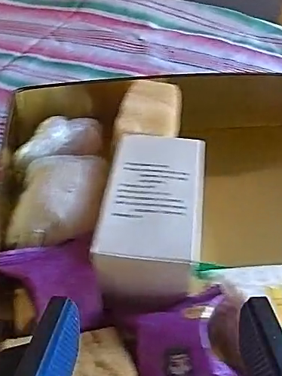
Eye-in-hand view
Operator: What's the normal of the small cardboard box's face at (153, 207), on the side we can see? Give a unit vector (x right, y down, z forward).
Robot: [0.01, -0.72, -0.69]
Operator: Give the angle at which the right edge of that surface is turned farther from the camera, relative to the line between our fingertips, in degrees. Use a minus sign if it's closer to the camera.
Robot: 1
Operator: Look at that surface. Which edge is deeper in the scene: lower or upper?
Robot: upper
